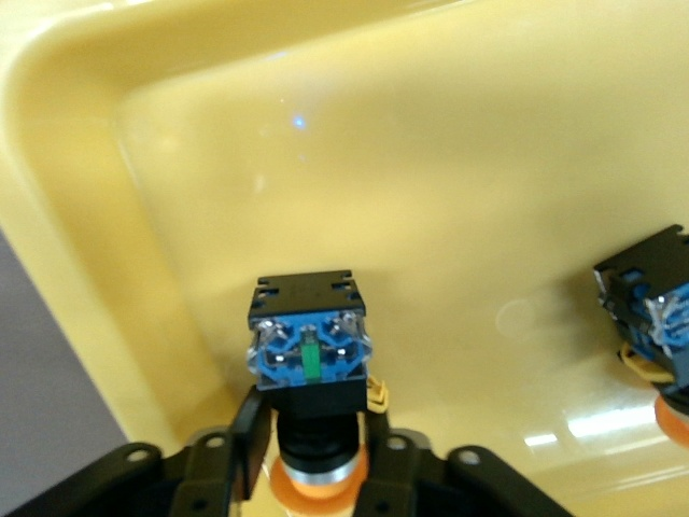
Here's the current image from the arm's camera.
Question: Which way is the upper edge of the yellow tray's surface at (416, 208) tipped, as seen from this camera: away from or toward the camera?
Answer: toward

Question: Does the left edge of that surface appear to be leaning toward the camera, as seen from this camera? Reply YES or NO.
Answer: YES

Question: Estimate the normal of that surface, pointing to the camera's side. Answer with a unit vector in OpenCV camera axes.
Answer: [0.08, 0.35, -0.93]

